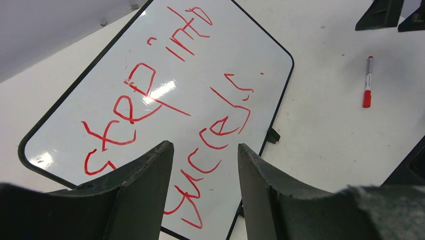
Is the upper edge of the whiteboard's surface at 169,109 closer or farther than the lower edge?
Farther.
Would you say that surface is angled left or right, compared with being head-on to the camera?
Right.
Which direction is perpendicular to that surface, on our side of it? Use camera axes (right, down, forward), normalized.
x=0.46, y=-0.20, z=-0.87
